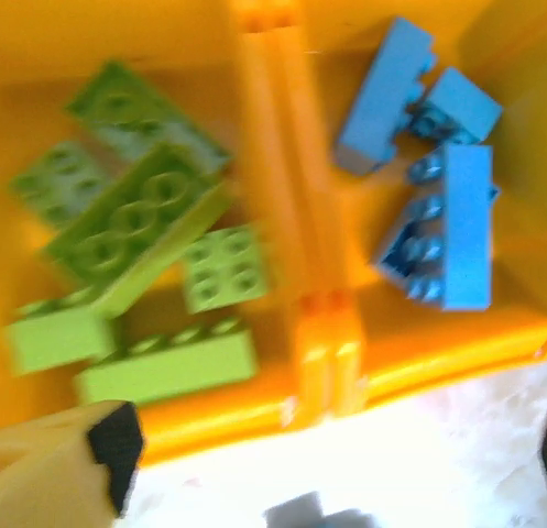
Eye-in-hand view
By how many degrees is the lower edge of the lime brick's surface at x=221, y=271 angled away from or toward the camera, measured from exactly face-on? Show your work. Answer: Normal (right, down, forward): [0.00, -0.02, -1.00]
Result: 0°
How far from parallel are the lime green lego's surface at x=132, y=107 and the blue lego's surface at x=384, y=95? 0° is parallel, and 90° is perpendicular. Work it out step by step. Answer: Normal (right, down, forward): [-0.06, 0.03, -1.00]
Other normal: [0.08, -0.02, -1.00]
Result: 8°
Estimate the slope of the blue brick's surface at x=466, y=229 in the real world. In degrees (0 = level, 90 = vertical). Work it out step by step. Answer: Normal (right, down, forward): [0.03, -0.03, -1.00]
Up: [0.07, 0.01, -1.00]
Result: 3°
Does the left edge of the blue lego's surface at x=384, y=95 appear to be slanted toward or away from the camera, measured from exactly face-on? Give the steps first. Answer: Normal (right, down, forward): [0.08, -0.02, -1.00]
Result: toward the camera
